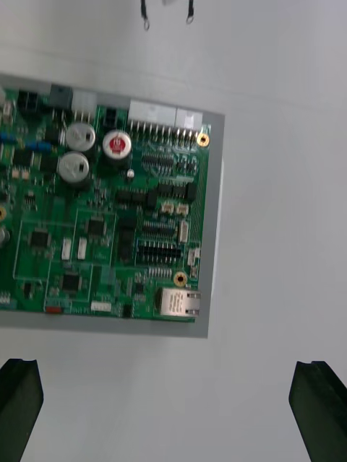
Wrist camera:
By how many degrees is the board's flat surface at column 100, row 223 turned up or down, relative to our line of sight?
5 degrees up
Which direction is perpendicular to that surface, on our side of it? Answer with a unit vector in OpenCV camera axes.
[0.17, -0.07, -0.98]
